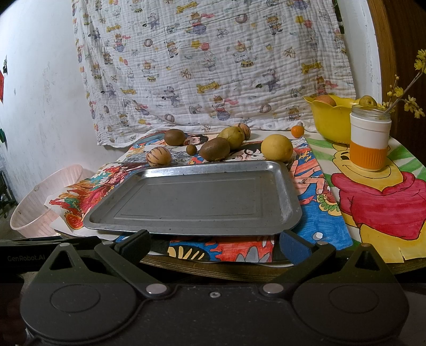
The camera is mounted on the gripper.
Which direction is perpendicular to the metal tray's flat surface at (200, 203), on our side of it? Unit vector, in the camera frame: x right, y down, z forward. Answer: (-0.16, -0.90, -0.40)
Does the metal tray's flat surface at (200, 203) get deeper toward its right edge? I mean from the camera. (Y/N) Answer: N
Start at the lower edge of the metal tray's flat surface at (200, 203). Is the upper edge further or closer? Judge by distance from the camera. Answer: Further.
